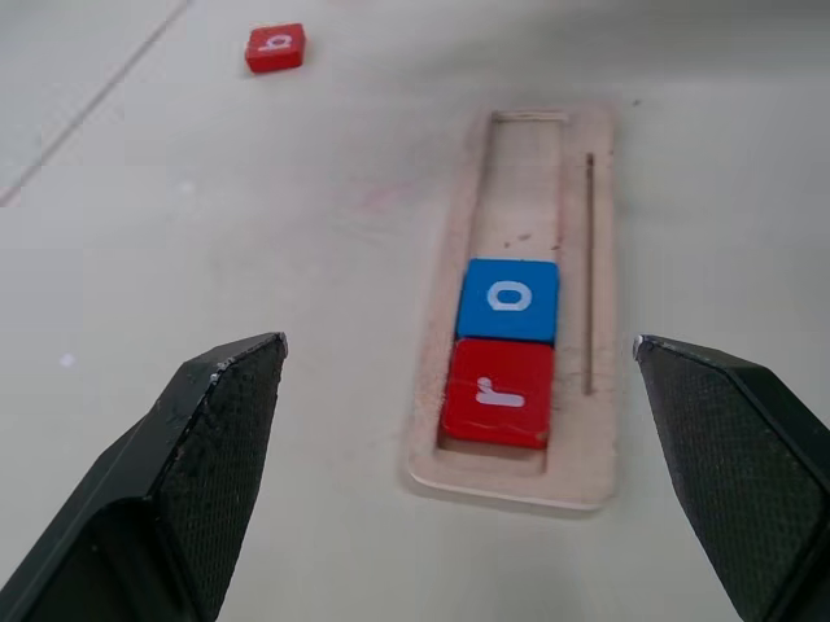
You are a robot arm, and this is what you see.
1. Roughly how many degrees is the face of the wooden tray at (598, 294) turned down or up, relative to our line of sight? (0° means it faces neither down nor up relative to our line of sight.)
Up by 35°
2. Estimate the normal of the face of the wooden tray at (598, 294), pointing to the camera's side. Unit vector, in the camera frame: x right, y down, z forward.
[-0.16, -0.54, -0.83]
